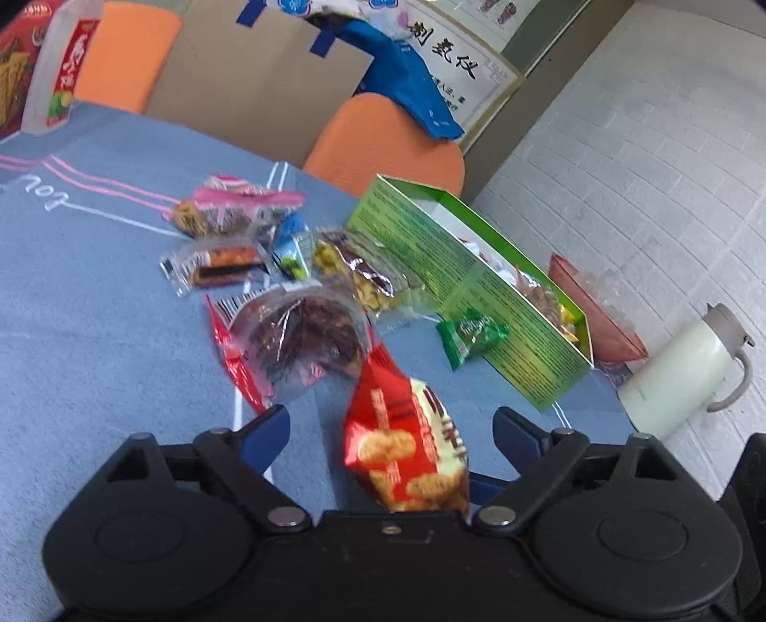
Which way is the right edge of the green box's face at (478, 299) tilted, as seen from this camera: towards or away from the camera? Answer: Towards
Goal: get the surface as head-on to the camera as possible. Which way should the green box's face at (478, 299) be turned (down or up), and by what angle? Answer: Turn it up by 13°
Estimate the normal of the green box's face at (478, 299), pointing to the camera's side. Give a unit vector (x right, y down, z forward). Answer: x=-0.50, y=0.25, z=-0.83
